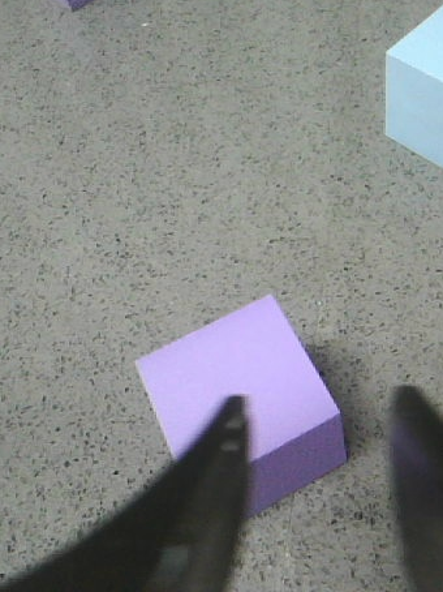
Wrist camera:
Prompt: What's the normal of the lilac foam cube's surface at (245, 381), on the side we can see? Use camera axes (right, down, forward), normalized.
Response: [-0.19, -0.50, -0.85]

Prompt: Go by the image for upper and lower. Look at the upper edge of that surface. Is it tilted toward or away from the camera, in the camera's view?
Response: away

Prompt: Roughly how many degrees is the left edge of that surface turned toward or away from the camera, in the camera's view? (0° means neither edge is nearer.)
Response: 10° away

